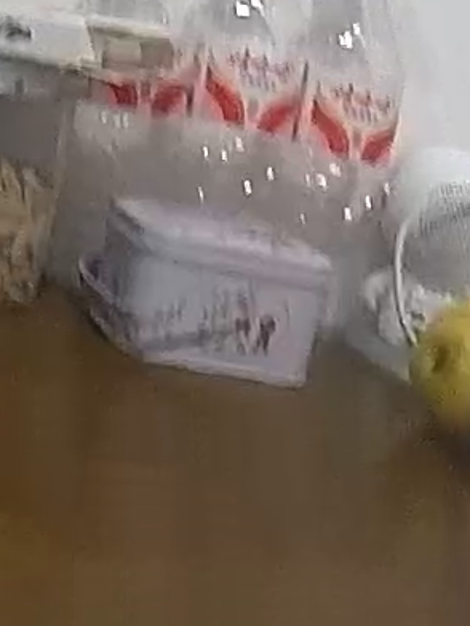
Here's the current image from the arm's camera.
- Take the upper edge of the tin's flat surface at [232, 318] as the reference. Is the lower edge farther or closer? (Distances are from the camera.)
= farther
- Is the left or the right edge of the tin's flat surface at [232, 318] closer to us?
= the left edge
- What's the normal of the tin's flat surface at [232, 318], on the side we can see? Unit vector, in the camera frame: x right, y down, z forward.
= (0.40, 0.25, -0.88)
